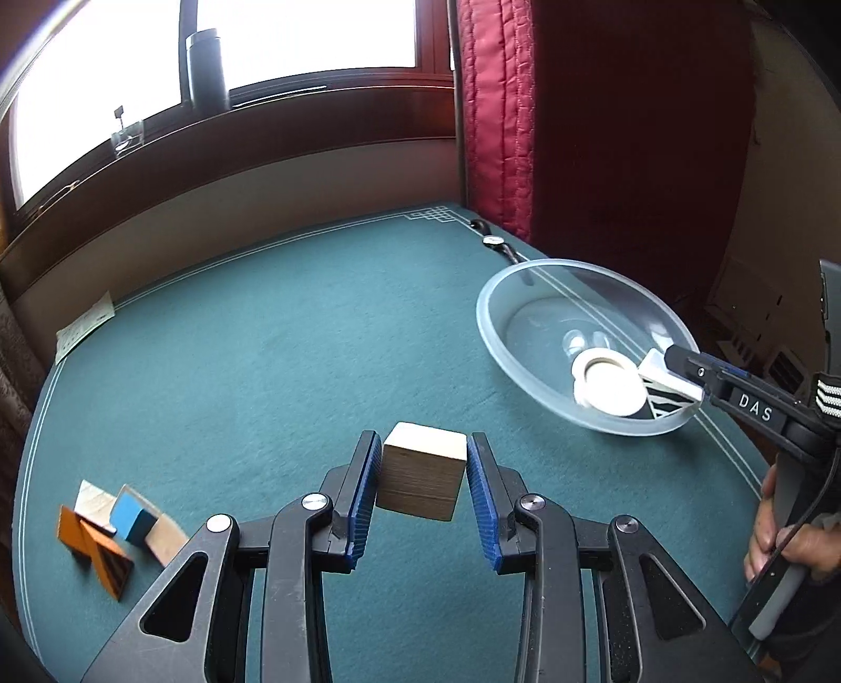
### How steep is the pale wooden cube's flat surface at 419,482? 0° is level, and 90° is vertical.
55 degrees

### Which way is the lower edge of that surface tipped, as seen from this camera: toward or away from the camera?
Away

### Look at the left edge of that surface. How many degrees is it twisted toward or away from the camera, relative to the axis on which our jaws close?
Away by 8 degrees

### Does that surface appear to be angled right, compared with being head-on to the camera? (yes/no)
No

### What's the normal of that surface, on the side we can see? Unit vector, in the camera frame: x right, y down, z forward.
[-0.13, 0.12, -0.98]

